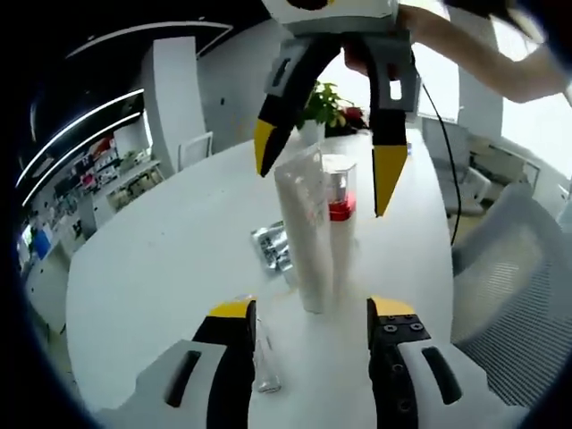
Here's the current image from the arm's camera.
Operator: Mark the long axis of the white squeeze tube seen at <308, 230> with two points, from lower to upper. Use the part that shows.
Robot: <318, 313> and <299, 146>
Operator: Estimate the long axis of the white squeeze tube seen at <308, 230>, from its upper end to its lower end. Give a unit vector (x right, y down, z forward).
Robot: [0.15, 0.87, 0.47]
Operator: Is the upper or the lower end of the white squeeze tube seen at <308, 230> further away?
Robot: Lower
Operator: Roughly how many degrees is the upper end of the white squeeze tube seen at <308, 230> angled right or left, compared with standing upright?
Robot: 0 deg
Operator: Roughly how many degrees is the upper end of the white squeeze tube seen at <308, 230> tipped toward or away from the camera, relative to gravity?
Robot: Away by 5 deg
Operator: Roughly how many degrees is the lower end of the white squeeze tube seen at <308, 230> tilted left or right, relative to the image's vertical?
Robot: Right by 6 deg
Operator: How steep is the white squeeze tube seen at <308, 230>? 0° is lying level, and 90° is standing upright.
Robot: 85 deg
